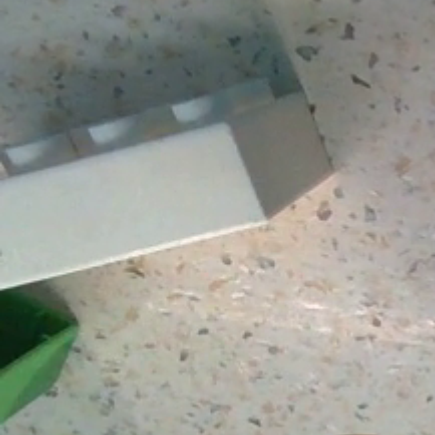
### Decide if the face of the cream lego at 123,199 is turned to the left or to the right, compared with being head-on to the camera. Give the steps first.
Normal (right, down, forward): [-0.46, 0.31, -0.83]
Result: To the left.

